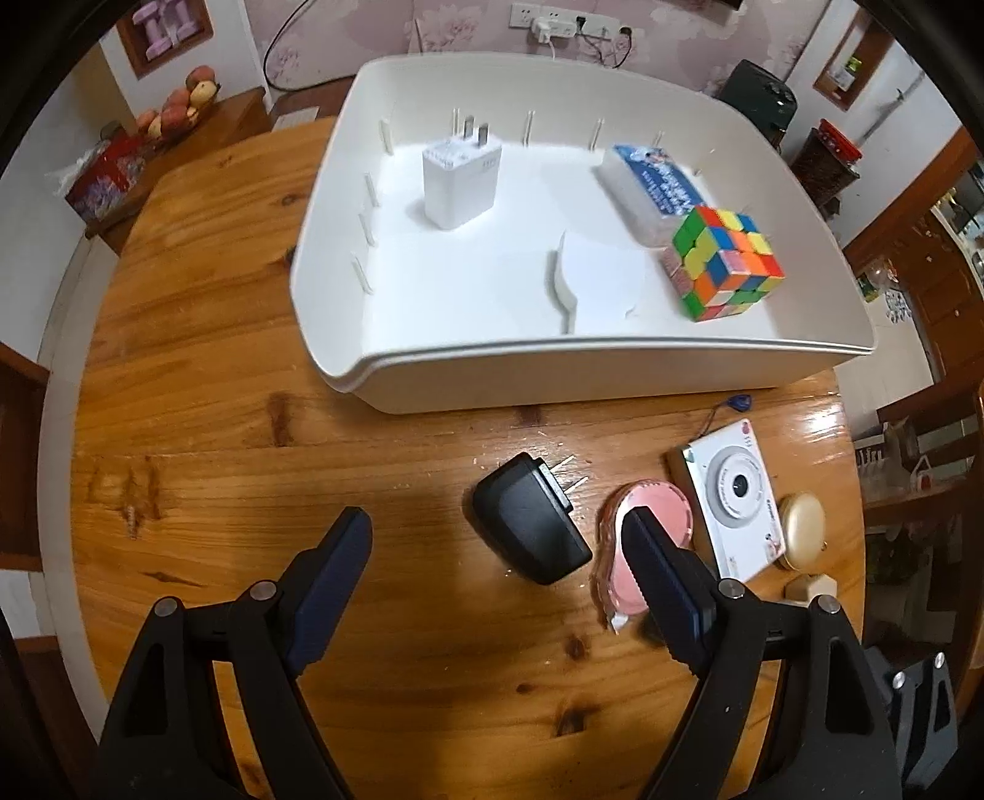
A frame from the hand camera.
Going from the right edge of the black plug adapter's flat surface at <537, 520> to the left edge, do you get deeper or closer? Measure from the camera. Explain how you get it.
Normal (right, down, forward): x=0.07, y=-0.26, z=-0.96
Result: Closer.
